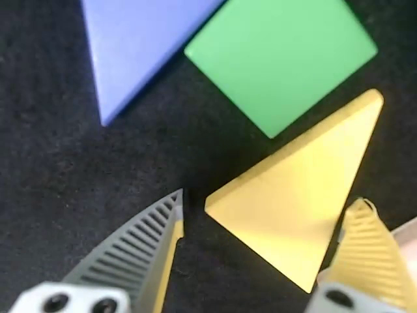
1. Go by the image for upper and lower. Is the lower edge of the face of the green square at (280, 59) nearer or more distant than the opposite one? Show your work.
Normal (right, down, forward): x=-0.05, y=0.54, z=-0.84
Result: More distant
